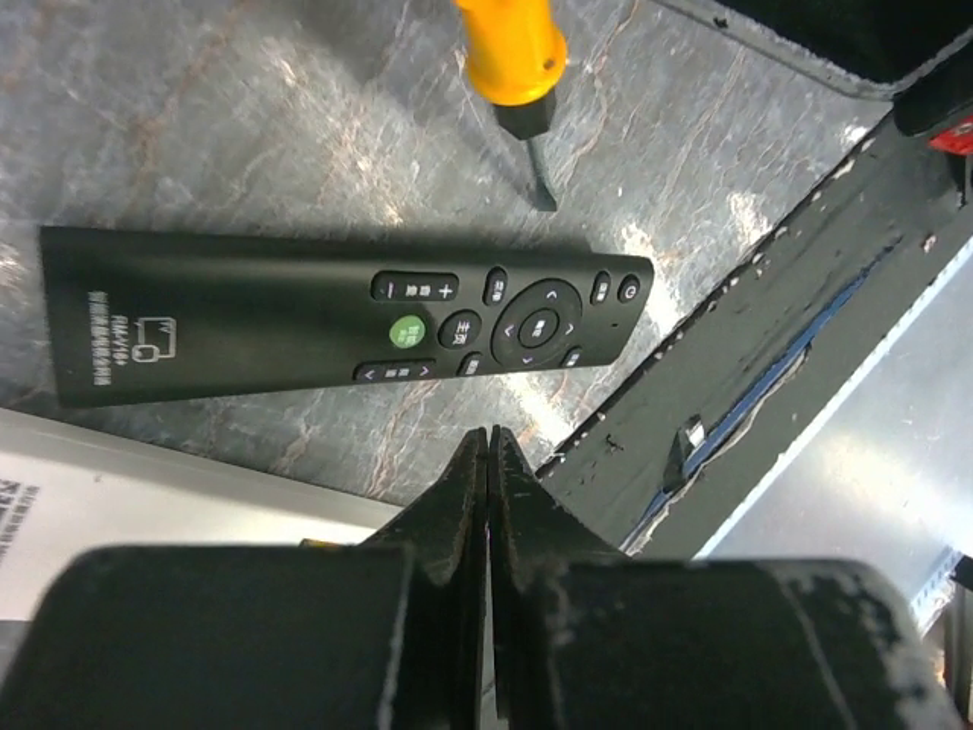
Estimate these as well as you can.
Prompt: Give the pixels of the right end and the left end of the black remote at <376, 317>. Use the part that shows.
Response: <652, 314> and <46, 320>

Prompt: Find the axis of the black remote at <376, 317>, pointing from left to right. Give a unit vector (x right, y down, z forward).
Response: (0.85, -0.05, 0.53)

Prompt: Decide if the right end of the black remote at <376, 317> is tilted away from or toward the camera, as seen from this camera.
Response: away

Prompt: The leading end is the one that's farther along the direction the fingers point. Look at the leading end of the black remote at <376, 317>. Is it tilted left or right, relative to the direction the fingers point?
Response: right

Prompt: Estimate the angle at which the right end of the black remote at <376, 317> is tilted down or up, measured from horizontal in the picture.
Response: up by 1°

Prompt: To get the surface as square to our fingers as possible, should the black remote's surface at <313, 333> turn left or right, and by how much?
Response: turn it left by 29°

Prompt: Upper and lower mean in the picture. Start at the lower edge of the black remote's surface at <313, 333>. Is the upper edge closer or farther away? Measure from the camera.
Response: closer

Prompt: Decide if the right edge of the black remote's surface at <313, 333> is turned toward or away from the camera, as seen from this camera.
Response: away

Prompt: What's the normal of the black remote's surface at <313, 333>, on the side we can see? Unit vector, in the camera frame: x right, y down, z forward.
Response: (0.47, 0.56, -0.69)

